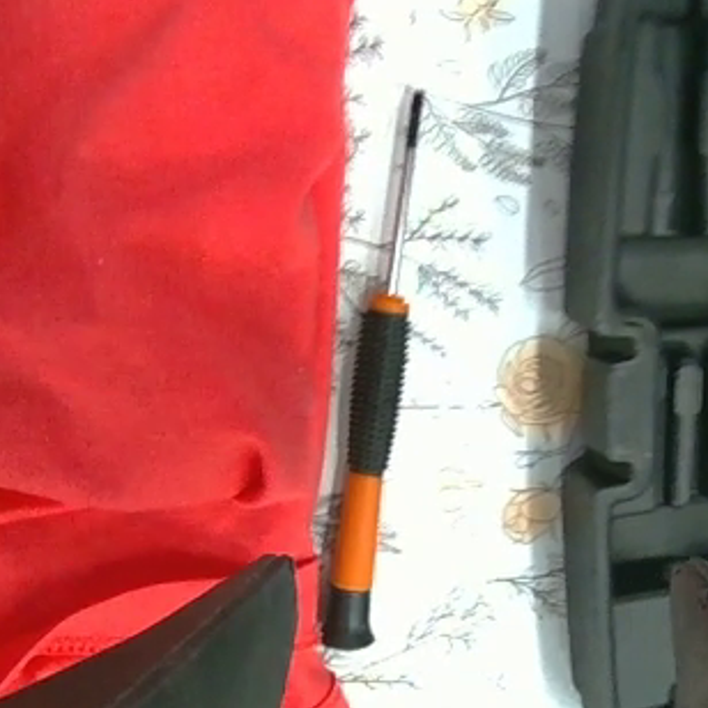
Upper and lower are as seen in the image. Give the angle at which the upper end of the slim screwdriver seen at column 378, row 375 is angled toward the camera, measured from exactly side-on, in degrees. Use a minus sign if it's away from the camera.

2

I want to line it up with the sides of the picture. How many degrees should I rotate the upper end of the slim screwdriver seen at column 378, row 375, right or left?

Turn it left by 8°.

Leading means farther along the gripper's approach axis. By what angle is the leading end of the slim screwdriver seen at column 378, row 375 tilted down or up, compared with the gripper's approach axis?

Up by 46°.

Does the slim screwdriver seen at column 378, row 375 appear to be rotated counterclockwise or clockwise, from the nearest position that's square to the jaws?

Clockwise.

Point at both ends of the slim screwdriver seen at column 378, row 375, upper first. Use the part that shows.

column 417, row 90 and column 342, row 649

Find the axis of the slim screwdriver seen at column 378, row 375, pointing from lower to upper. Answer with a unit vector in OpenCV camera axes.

x=0.14, y=-0.99, z=-0.01

